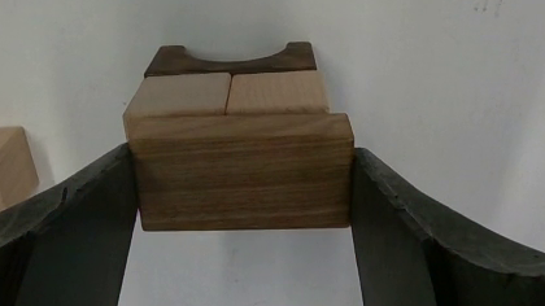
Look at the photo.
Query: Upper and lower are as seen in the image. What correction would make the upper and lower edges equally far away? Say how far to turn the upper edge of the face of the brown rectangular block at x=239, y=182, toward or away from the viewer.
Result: turn it away from the viewer by 31°
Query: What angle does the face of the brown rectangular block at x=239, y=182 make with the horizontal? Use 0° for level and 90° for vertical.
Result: 3°
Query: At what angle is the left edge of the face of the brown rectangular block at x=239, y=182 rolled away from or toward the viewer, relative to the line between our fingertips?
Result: away by 1°
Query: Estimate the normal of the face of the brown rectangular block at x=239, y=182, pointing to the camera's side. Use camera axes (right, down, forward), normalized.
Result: x=-0.01, y=0.46, z=-0.89
